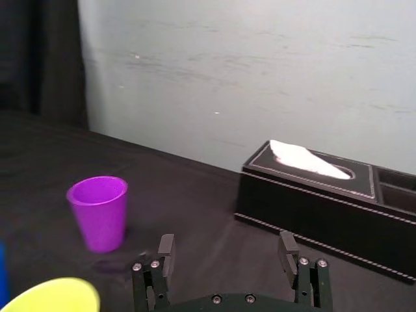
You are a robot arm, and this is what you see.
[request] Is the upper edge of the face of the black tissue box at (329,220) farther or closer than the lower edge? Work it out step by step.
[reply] Normal (right, down, forward): (-0.48, 0.35, -0.80)
Result: closer
